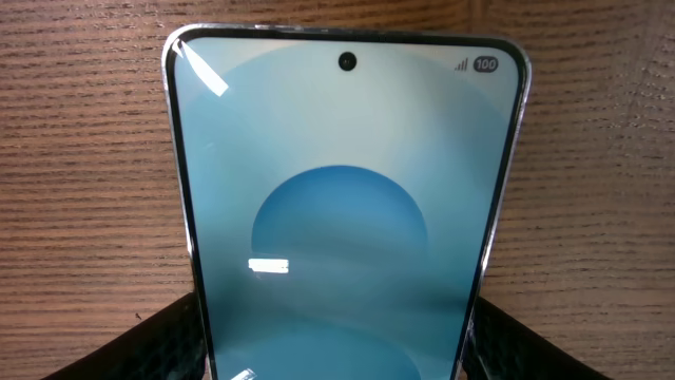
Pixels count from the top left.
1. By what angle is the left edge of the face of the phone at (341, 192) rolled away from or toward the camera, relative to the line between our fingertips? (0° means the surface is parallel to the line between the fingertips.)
1° toward
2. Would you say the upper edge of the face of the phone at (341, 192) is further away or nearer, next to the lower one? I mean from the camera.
nearer
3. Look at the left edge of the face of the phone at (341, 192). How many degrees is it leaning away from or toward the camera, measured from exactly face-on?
2° toward
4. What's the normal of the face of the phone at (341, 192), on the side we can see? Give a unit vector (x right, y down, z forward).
(0.02, 0.34, -0.94)
